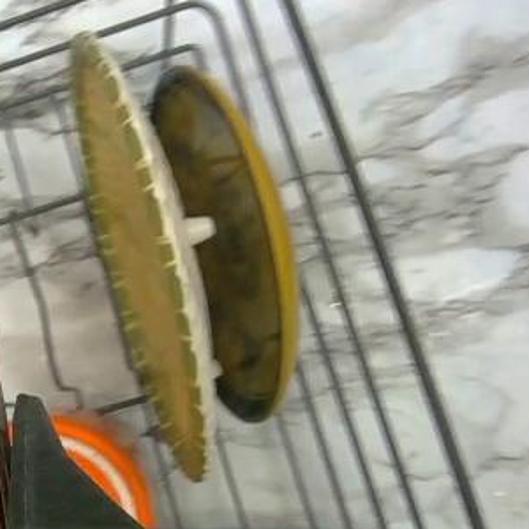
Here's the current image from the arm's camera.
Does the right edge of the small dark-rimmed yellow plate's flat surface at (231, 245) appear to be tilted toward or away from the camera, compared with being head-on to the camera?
Toward.
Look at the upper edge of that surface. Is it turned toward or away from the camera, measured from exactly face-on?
Toward.
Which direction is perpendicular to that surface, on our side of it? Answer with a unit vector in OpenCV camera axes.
x=-0.90, y=0.21, z=-0.38
